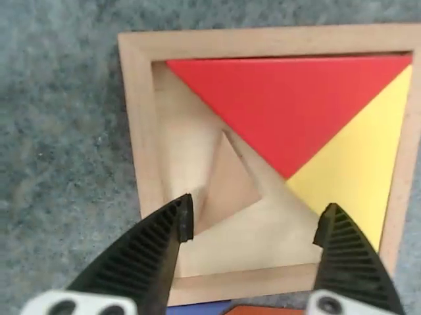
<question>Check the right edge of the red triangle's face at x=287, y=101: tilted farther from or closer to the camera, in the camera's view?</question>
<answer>Farther from the camera.</answer>
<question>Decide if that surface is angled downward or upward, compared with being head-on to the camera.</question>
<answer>Downward.</answer>
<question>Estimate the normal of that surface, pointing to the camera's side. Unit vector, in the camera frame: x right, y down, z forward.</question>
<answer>x=0.10, y=0.31, z=-0.95</answer>
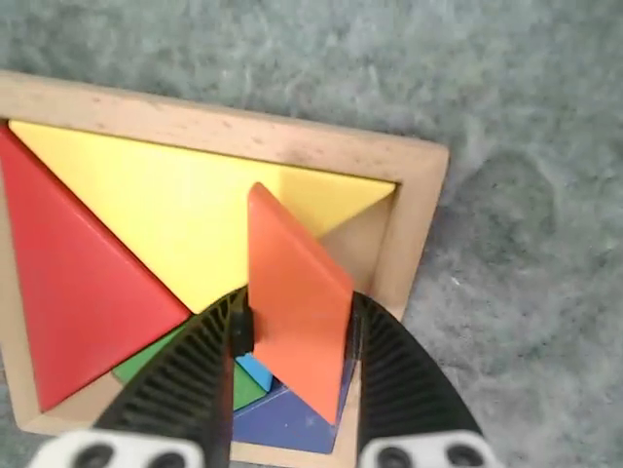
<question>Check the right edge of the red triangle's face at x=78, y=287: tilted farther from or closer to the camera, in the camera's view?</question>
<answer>Closer to the camera.</answer>
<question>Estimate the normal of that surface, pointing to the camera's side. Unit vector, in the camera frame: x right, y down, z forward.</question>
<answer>x=-0.08, y=0.42, z=-0.90</answer>
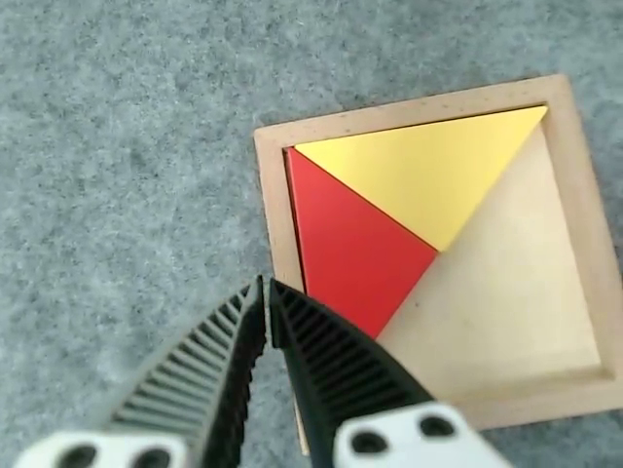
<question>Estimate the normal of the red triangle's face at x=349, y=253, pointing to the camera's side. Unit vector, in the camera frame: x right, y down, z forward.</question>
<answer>x=-0.06, y=-0.14, z=-0.99</answer>
